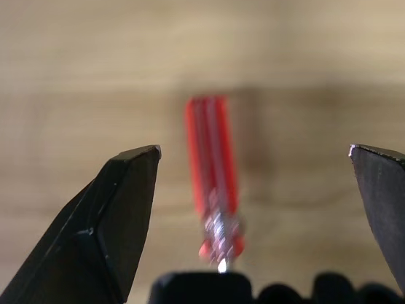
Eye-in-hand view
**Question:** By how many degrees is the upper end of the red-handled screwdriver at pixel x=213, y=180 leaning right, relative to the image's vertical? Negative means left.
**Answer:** -8

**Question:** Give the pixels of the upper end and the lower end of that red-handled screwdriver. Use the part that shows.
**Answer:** x=202, y=96 and x=225, y=271

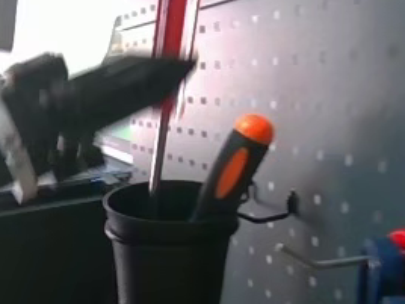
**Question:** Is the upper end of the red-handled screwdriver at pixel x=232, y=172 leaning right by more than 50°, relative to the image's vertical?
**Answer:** nope

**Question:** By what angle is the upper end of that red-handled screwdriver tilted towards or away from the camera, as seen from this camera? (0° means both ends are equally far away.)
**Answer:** towards by 3°

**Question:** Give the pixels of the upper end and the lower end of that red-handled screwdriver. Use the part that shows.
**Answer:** x=262, y=116 and x=203, y=225

